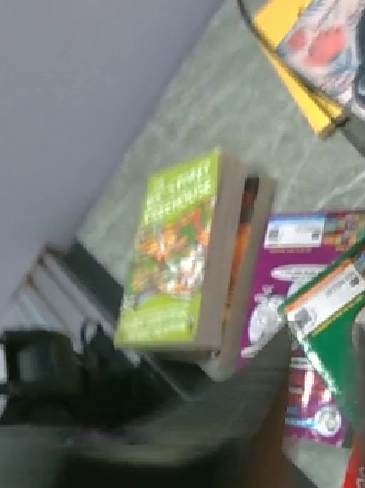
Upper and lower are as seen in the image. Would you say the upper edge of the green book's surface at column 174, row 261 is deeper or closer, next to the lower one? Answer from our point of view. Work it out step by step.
Normal (right, down, forward): x=-0.77, y=-0.32, z=-0.56
Result: Deeper
